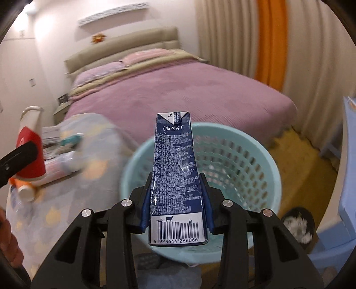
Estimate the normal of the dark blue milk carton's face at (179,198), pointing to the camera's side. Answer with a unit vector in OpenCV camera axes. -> x=-0.06, y=-0.72, z=-0.69
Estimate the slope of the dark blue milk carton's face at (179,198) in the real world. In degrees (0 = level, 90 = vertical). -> 3°
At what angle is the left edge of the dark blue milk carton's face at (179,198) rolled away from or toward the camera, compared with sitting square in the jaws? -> 3° away from the camera
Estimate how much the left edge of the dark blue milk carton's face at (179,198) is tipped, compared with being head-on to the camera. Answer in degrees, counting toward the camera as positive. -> -3
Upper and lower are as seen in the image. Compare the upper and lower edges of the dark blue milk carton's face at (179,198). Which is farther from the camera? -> The upper edge
